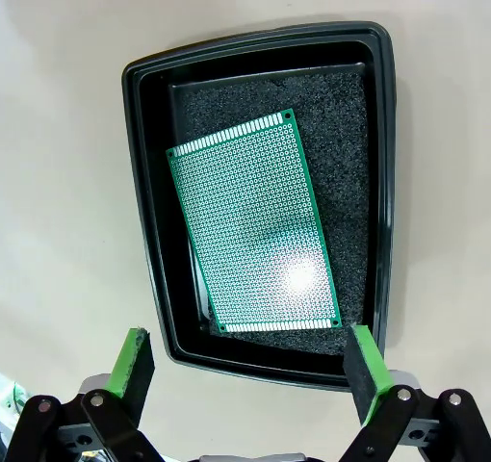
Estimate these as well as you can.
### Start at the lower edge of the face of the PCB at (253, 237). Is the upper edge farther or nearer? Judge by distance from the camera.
Nearer

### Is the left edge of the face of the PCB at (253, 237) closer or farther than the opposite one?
Farther

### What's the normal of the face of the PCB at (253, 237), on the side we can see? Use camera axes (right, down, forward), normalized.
[-0.37, 0.27, -0.89]

